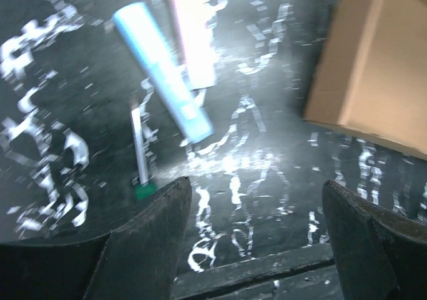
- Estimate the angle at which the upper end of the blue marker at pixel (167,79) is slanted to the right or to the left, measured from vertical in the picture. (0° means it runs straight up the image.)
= 30 degrees left
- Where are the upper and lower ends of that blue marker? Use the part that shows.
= (125,6) and (202,139)
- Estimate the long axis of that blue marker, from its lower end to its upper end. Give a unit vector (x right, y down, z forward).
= [-0.47, -0.83, -0.29]
